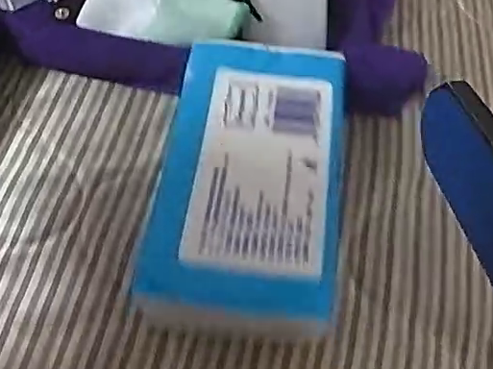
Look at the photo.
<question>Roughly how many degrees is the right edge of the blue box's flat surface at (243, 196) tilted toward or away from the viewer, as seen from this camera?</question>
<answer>4 degrees away from the viewer.</answer>
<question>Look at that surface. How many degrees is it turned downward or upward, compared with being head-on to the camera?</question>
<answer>26 degrees upward.</answer>
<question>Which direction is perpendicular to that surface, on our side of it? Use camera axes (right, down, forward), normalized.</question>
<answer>(0.06, -0.45, -0.89)</answer>
